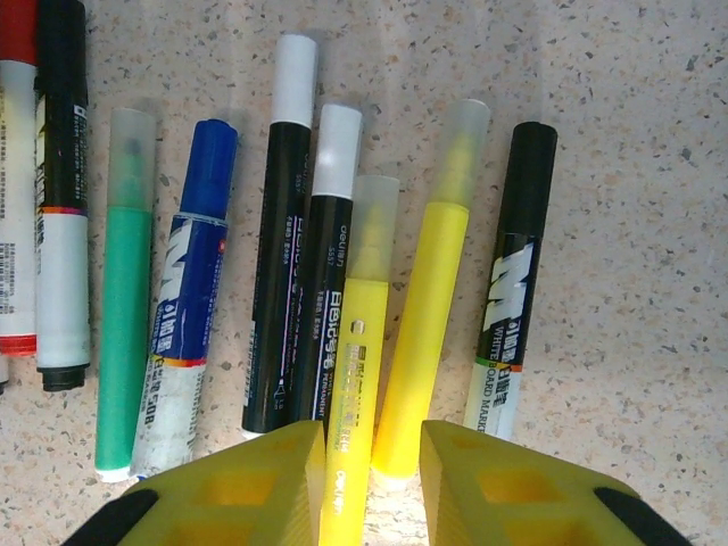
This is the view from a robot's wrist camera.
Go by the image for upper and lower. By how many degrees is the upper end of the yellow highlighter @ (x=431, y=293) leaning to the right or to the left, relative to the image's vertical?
right by 12 deg
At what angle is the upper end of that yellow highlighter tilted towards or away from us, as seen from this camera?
towards by 1 deg
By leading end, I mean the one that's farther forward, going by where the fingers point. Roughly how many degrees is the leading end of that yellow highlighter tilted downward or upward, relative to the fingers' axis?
up by 64 deg
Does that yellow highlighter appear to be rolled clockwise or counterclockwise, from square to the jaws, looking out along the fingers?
CW
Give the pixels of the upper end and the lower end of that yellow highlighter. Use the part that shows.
(x=473, y=99) and (x=389, y=488)
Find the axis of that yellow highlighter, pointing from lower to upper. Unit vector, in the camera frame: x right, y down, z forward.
(0.21, -0.98, 0.00)
